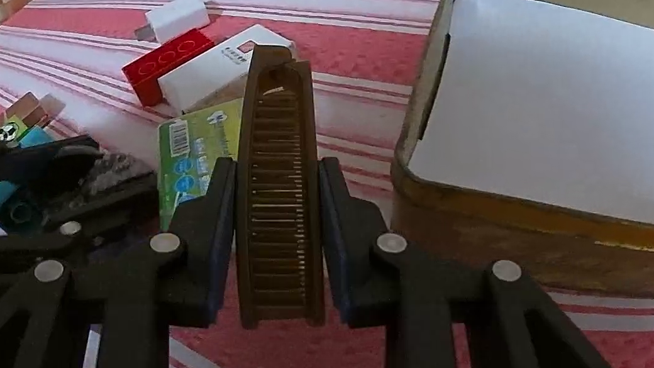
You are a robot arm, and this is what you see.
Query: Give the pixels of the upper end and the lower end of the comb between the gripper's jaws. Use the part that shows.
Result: (275, 45) and (277, 328)
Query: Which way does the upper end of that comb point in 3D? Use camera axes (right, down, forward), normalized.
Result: (-0.07, -0.92, 0.39)
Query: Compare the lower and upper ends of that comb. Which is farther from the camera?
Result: upper
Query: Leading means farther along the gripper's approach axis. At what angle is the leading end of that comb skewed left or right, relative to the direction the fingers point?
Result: 0 deg
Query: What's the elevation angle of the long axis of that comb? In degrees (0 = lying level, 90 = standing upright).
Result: 12 deg
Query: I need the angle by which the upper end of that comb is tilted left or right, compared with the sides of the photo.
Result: 0 deg
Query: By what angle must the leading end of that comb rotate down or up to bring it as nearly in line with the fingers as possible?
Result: turn it 34 deg down
